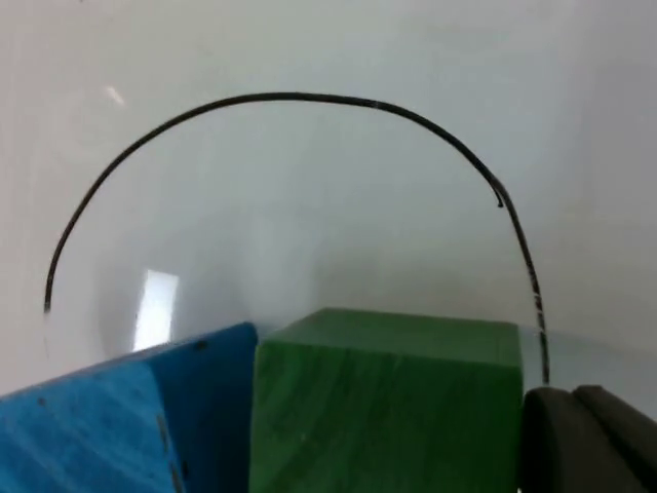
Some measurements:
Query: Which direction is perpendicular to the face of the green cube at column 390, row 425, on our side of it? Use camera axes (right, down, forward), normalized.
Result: [-0.30, -0.02, -0.95]
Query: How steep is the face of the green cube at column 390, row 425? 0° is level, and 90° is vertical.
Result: 2 degrees.
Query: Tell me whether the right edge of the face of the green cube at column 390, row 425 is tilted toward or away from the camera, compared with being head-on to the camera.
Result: Toward.
